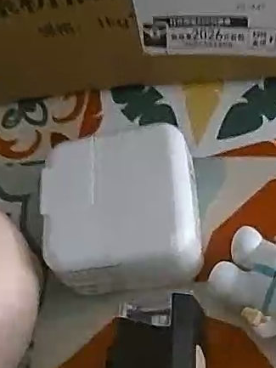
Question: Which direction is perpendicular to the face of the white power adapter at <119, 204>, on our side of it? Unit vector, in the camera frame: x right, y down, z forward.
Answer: [-0.24, -0.47, -0.85]

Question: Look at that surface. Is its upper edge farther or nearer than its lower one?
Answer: Farther.

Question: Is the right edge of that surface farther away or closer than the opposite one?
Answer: Closer.

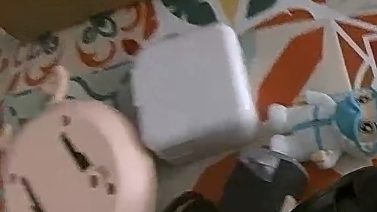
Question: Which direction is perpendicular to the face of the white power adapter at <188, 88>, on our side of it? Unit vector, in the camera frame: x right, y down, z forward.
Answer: [-0.29, -0.33, -0.90]

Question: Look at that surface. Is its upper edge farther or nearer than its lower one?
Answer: Farther.

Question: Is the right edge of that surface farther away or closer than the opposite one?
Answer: Closer.

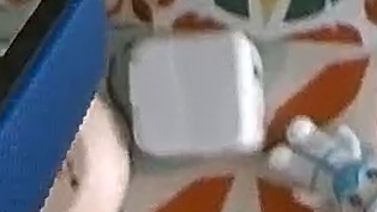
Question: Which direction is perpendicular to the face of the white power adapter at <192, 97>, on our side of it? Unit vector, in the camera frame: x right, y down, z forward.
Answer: [-0.29, -0.16, -0.94]

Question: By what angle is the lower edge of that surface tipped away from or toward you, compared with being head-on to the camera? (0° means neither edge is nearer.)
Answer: 11 deg toward.

